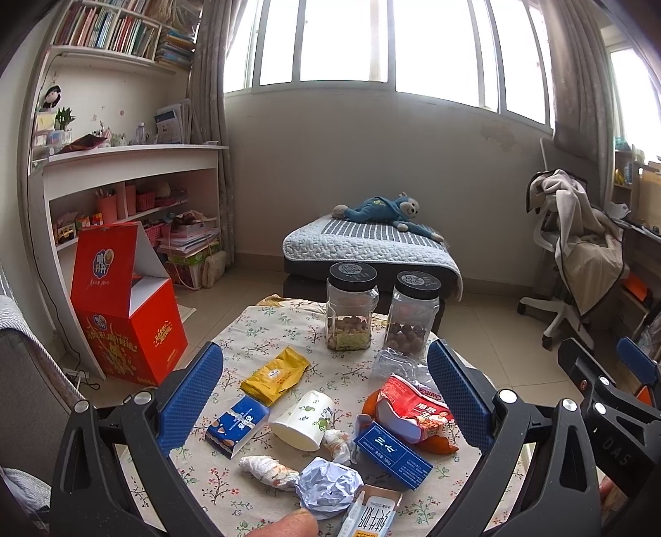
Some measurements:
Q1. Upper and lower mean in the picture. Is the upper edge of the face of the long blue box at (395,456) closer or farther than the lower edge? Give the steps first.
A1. Normal (right, down, forward): (-0.13, -0.84, -0.53)
Result: farther

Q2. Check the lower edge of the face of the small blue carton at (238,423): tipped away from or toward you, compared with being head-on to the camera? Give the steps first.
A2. Normal (right, down, forward): (0.05, -0.93, -0.37)
Result: toward

